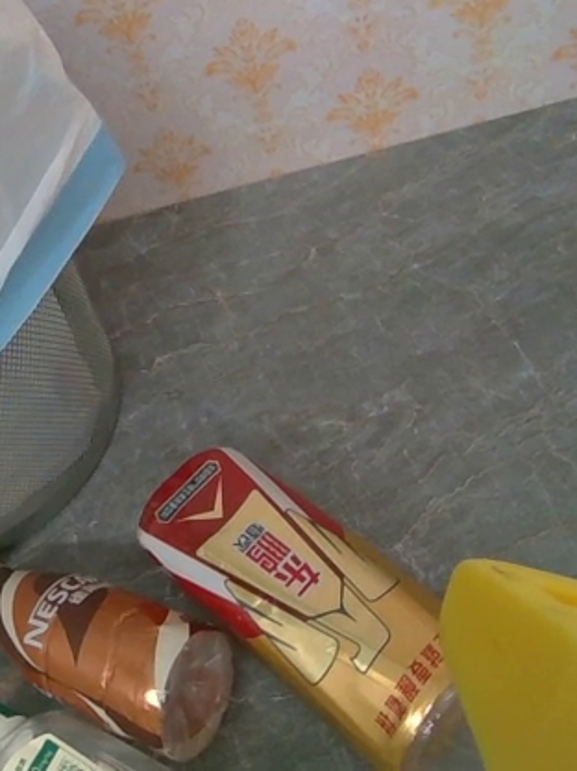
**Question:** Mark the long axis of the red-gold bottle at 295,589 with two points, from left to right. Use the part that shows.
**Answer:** 163,482 and 454,717

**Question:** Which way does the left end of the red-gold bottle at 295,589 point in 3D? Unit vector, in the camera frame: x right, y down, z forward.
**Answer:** x=-0.77, y=-0.46, z=0.44

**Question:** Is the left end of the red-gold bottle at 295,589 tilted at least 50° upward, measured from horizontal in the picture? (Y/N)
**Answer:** N

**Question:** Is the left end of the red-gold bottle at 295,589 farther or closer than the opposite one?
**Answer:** Farther.

